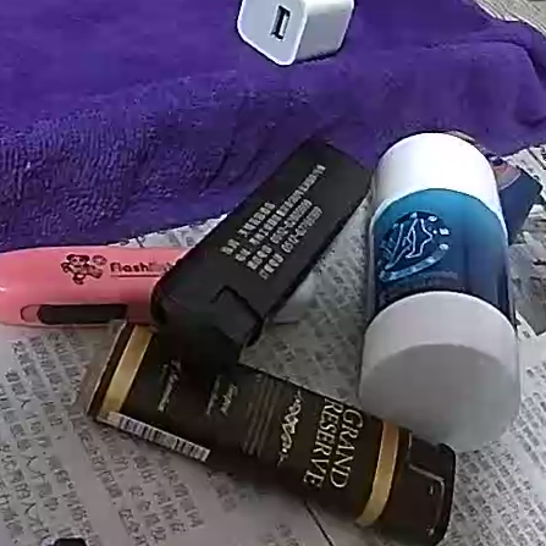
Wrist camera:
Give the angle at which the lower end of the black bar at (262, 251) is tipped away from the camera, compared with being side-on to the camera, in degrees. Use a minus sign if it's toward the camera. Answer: -51
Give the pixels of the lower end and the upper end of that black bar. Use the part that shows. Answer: (176, 351) and (346, 149)
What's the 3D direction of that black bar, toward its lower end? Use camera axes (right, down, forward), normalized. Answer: (-0.43, 0.51, -0.74)
